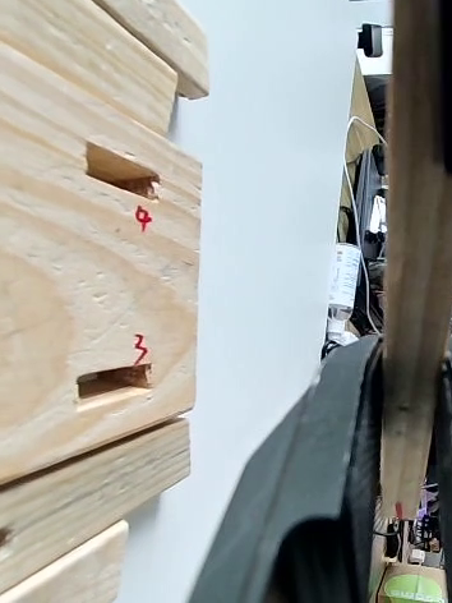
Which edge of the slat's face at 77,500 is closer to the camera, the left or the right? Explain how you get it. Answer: Normal (right, down, forward): (0.84, 0.04, -0.54)
Result: The left edge.
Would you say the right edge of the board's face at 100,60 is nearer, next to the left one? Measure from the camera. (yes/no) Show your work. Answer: Normal (right, down, forward): (0.85, -0.01, -0.53)
Result: No.
